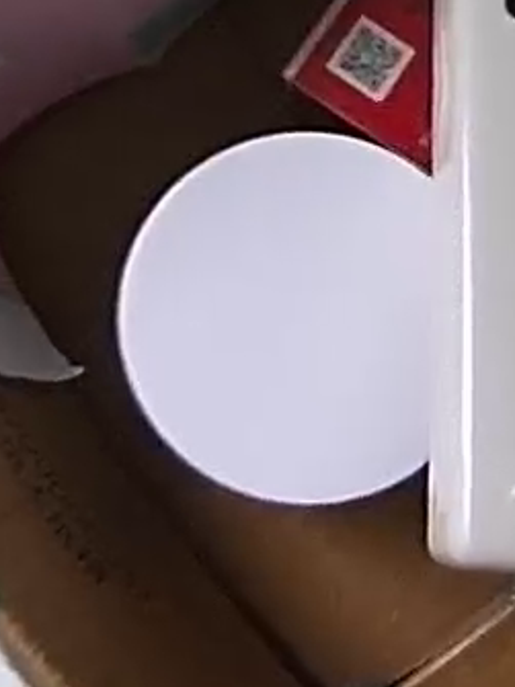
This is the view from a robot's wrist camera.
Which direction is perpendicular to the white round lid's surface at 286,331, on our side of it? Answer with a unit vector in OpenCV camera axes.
x=-0.04, y=0.03, z=-1.00

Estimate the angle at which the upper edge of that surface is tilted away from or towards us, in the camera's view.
towards by 1°

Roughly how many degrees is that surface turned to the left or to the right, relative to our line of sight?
left by 1°

